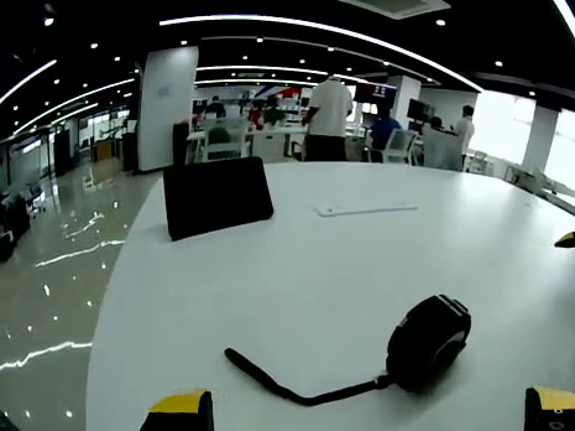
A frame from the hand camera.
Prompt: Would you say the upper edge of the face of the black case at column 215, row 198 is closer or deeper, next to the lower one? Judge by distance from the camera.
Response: deeper

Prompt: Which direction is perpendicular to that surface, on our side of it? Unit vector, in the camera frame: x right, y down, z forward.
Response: x=0.36, y=-0.24, z=-0.90

